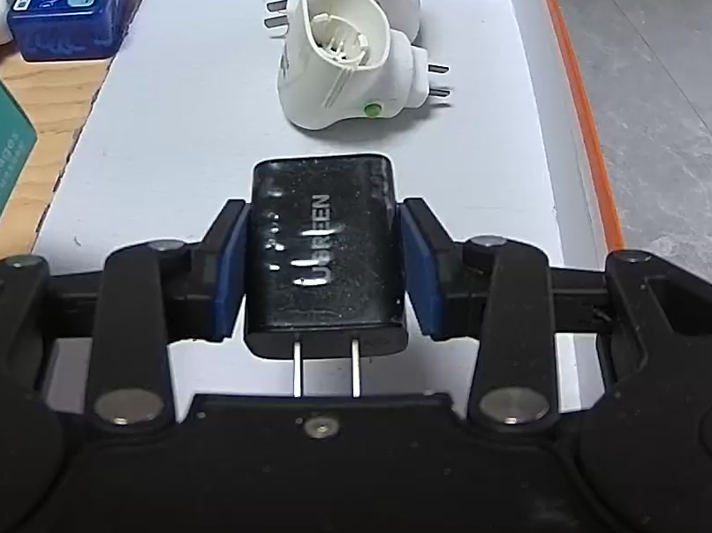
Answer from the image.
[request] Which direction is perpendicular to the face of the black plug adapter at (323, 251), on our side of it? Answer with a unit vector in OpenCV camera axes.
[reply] x=0.00, y=-0.43, z=-0.90
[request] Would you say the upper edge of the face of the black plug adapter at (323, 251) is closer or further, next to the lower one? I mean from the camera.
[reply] Further
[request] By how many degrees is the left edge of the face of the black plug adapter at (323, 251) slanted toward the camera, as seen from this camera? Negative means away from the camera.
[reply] -2
